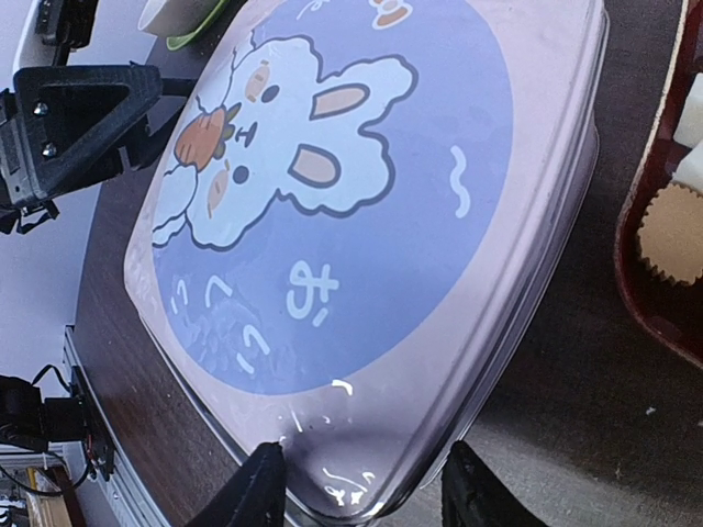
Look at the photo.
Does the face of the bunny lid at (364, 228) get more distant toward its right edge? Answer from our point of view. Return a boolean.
False
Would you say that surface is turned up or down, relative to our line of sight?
Up
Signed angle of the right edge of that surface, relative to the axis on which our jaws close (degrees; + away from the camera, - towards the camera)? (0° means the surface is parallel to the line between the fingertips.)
-31
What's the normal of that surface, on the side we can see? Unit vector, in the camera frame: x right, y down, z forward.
x=-0.55, y=-0.18, z=-0.82
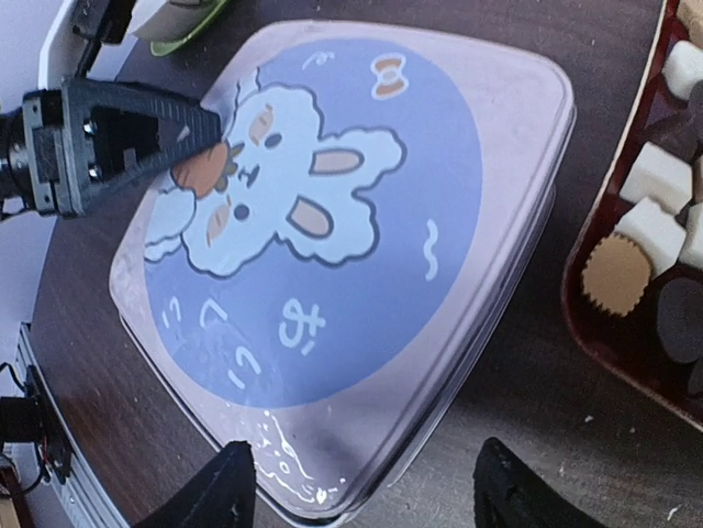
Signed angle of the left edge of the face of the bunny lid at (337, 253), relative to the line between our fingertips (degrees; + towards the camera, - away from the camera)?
-23
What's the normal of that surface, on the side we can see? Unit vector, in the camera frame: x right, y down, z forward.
x=-0.43, y=-0.25, z=-0.87
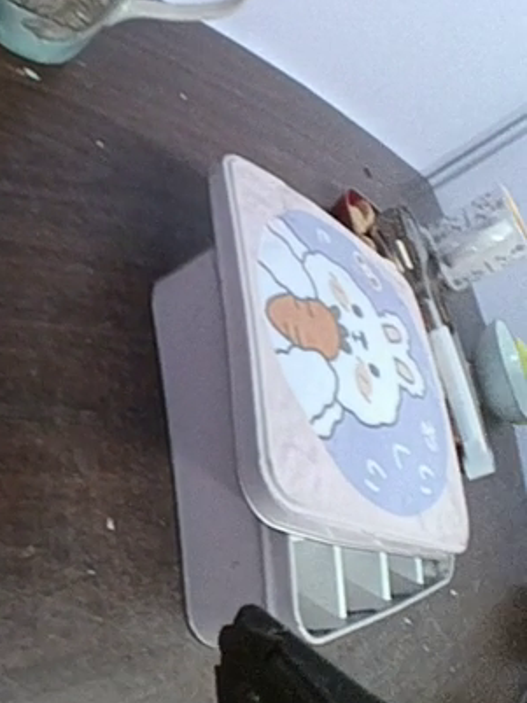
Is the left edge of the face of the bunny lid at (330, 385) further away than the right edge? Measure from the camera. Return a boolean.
False
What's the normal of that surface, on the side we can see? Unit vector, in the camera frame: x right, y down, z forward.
x=0.71, y=-0.42, z=-0.57
